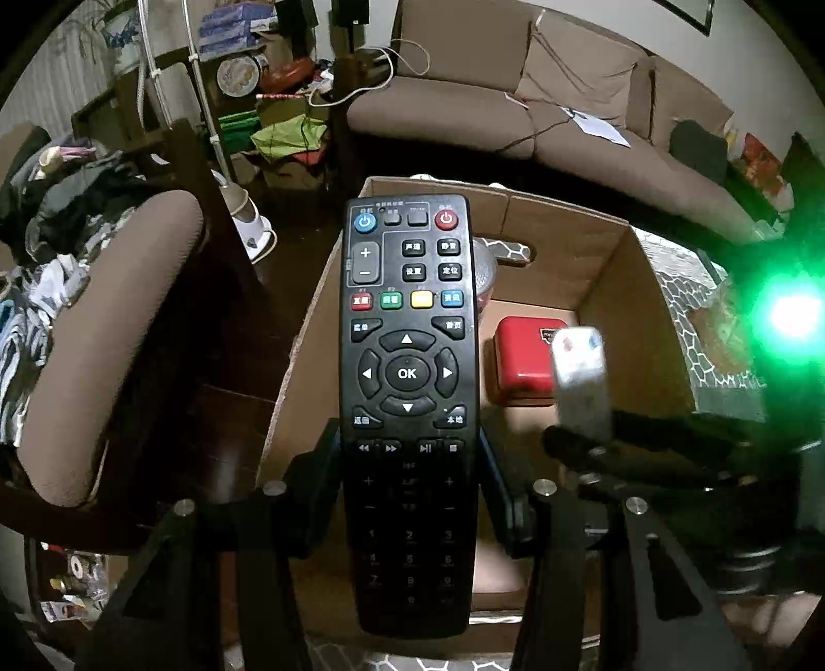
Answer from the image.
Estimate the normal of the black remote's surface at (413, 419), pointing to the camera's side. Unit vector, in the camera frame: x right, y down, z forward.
(-0.05, -0.15, -0.99)

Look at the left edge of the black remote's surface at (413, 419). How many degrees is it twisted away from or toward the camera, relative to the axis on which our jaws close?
4° away from the camera.

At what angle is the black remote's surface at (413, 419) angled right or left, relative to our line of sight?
3° left.

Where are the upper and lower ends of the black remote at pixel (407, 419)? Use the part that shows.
(399, 195) and (417, 638)

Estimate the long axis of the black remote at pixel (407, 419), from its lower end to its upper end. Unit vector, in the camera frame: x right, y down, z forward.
(-0.04, -0.99, 0.16)

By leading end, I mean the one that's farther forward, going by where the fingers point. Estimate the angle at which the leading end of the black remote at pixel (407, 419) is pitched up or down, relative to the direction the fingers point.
68° up.

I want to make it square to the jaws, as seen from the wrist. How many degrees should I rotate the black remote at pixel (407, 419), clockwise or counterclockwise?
Turn it 3° clockwise.

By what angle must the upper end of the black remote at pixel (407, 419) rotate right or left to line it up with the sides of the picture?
Turn it 2° right.

